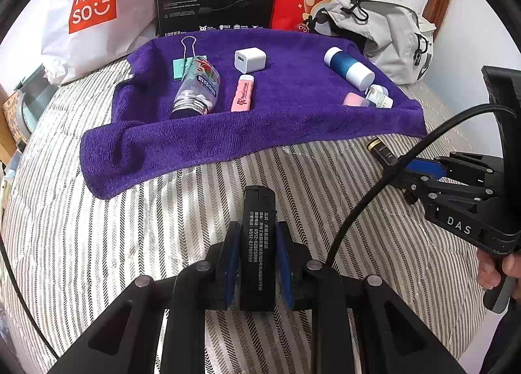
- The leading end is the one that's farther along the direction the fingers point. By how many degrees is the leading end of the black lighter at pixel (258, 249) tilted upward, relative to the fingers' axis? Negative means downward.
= 45
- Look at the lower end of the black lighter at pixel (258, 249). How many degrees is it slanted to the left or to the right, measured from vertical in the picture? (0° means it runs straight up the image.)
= To the left by 1°
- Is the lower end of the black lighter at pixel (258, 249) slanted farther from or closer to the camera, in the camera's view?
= Closer to the camera
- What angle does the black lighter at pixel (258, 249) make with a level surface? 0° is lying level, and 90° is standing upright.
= 3°
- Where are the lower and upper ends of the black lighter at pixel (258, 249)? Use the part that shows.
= (256, 311) and (260, 185)
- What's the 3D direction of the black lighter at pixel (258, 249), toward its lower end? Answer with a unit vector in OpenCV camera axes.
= (-0.02, 0.89, -0.45)
